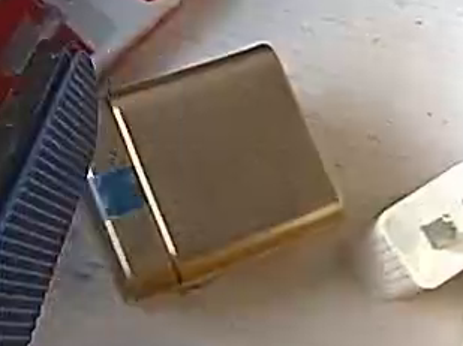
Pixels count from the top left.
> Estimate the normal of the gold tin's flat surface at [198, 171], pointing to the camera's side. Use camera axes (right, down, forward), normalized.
x=0.20, y=-0.21, z=-0.96
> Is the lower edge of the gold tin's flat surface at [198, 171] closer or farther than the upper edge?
closer
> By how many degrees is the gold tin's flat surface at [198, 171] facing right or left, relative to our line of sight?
right by 10°
